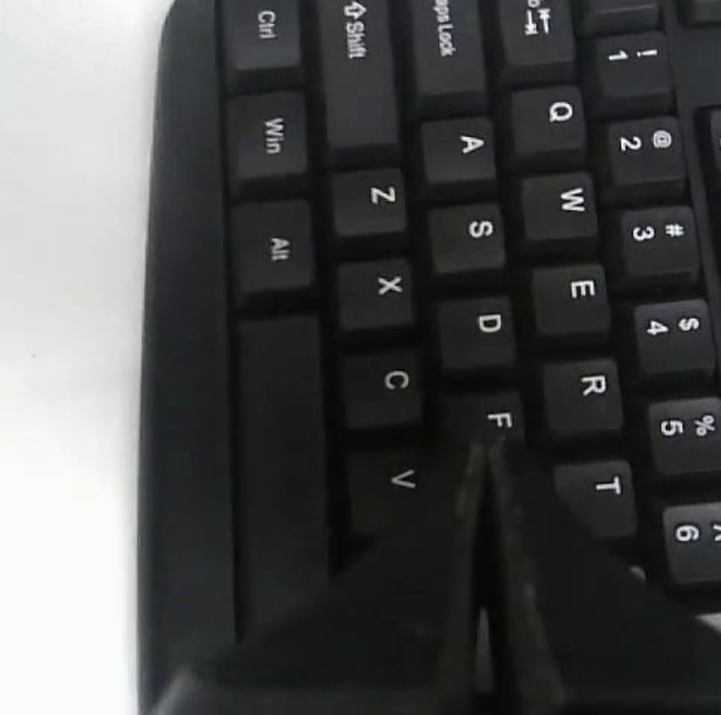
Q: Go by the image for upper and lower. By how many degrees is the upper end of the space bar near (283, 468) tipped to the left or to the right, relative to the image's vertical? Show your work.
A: Ends: upper (280, 317); lower (285, 630)
Result: Left by 1 deg
